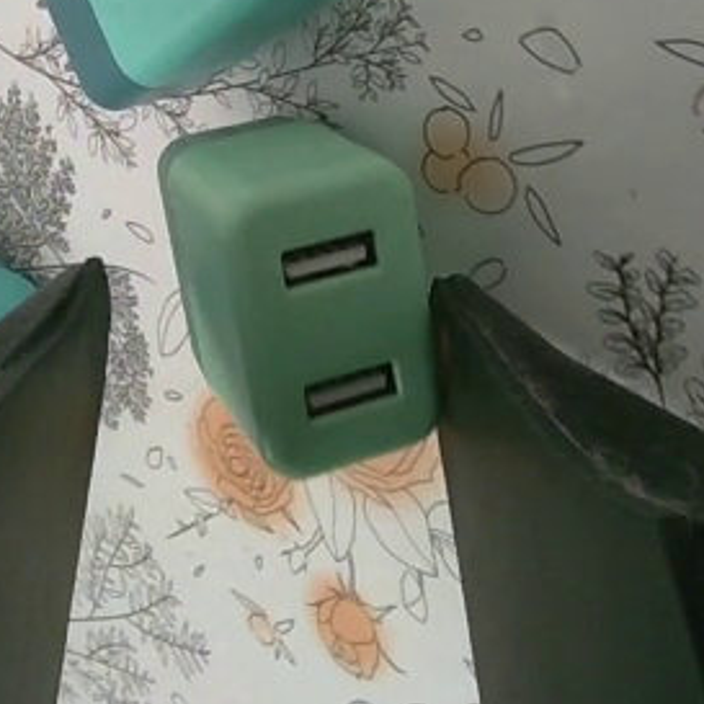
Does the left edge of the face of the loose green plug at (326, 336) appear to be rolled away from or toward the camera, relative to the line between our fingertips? toward the camera
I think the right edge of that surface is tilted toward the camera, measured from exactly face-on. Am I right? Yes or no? no
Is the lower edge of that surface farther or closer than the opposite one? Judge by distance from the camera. farther
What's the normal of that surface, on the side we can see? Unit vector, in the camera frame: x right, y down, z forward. (0.28, 0.34, -0.89)
